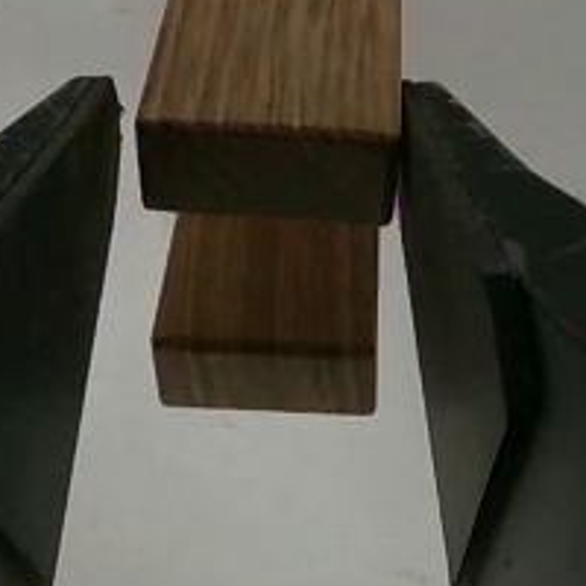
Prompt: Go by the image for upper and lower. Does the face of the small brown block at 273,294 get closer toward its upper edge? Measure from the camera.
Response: No.

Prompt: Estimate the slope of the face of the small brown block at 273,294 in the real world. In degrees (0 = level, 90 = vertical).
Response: 78 deg.

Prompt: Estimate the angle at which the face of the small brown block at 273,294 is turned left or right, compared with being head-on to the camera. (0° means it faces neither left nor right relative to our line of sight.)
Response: 5 deg left.

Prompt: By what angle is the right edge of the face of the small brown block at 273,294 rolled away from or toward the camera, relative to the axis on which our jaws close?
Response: 3 deg toward.

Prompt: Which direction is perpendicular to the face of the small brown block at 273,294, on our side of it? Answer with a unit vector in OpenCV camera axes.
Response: (-0.06, -0.45, -0.89)

